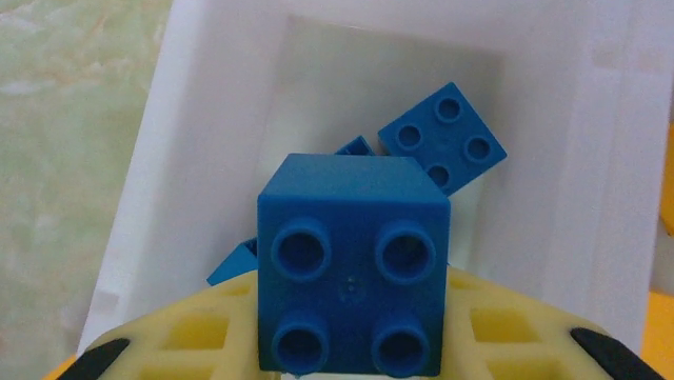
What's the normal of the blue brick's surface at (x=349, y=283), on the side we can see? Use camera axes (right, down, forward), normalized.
x=-0.03, y=0.25, z=-0.97
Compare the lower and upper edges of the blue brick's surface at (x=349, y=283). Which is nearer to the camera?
upper
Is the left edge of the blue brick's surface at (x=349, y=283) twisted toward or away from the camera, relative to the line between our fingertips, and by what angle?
away by 1°
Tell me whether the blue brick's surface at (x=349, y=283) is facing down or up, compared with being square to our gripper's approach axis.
up
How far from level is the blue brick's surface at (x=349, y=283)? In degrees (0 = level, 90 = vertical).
15°
